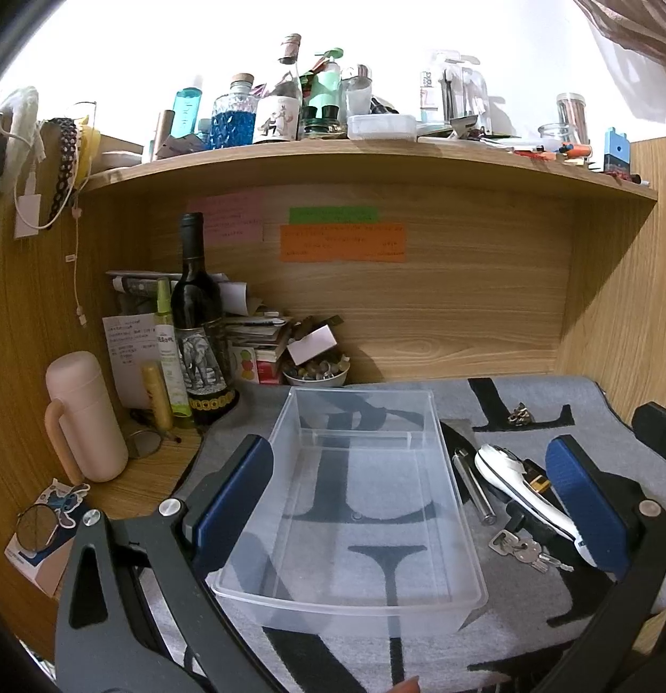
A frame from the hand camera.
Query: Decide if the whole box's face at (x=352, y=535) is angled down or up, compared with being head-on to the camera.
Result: up
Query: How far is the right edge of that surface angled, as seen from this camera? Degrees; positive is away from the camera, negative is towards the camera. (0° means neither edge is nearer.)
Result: -4
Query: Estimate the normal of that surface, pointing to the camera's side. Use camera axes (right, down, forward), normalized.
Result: (-0.03, -0.93, -0.36)
